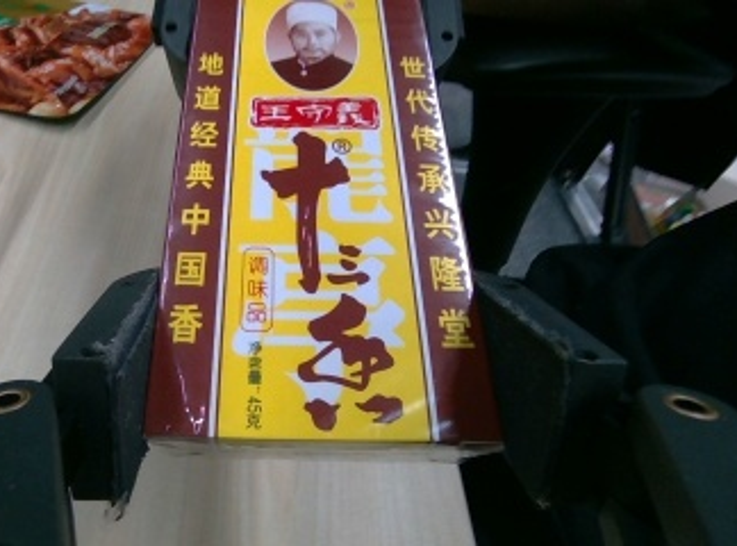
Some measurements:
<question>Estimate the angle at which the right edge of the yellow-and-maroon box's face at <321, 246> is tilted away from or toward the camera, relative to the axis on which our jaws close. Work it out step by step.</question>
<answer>Normal (right, down, forward): (0.17, -0.47, -0.87)
Line between the fingertips: (0.98, 0.00, 0.20)
Result: toward by 1 degree</answer>
